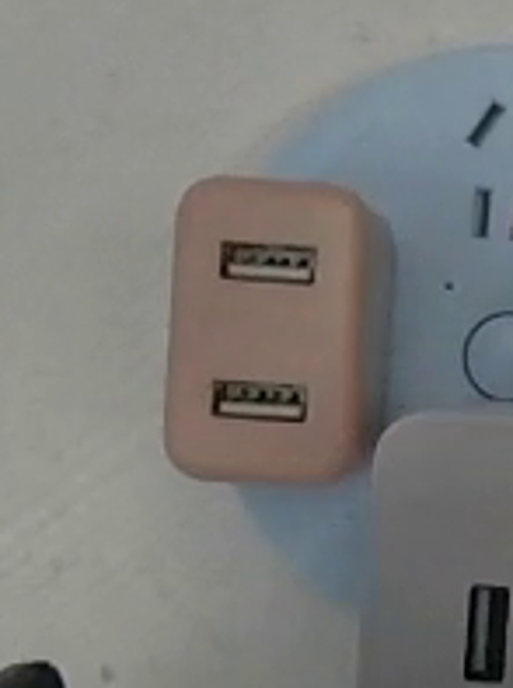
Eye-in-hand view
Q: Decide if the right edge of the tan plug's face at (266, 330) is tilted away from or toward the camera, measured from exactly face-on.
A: Toward the camera.
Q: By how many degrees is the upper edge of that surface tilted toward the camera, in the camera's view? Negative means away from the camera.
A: -2
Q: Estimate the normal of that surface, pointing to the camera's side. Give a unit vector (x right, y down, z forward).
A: x=-0.17, y=-0.03, z=-0.99
